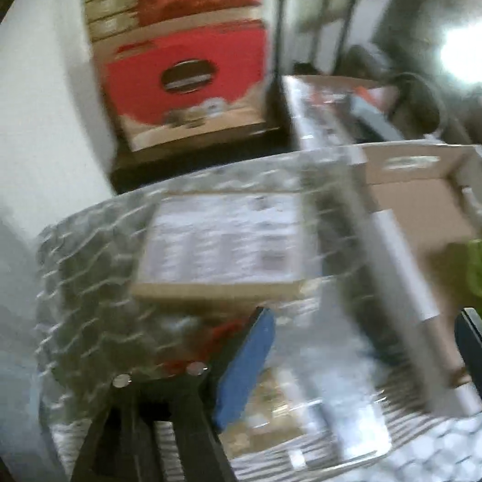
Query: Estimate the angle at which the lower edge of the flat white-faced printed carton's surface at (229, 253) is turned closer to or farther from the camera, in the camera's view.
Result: 33 degrees closer
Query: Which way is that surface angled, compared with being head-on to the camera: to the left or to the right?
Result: left
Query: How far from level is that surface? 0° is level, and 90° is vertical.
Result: 6 degrees
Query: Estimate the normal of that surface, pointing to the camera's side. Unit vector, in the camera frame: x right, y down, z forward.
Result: [-0.18, -0.57, -0.80]
